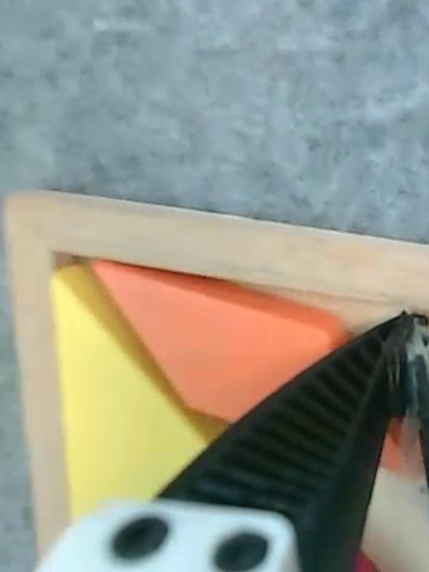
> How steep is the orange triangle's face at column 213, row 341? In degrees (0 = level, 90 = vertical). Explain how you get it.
Normal (right, down, forward): [-0.48, 0.29, -0.83]
Up: [-0.48, 0.34, -0.81]
Result: 3 degrees
